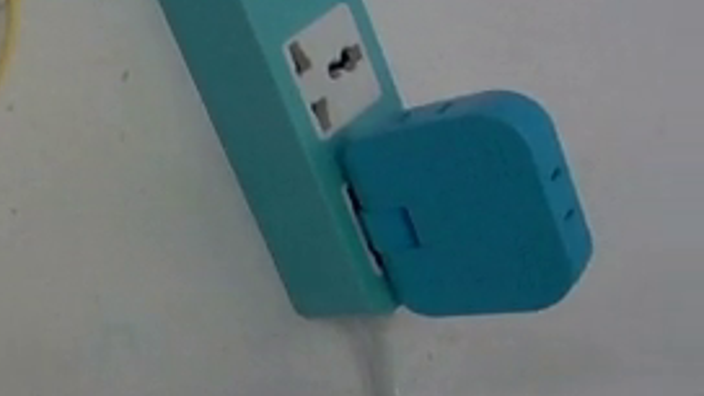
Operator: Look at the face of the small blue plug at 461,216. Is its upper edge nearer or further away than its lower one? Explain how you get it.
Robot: Normal (right, down, forward): (-0.46, 0.42, -0.78)
Result: Nearer
